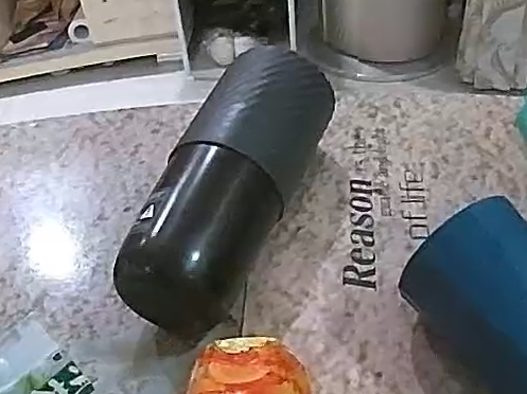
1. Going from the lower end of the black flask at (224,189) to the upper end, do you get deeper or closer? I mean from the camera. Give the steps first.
Ends: upper (302,54); lower (153,328)
Axis, lower to upper (right, down, forward): [0.38, -0.76, 0.53]
Result: Deeper.
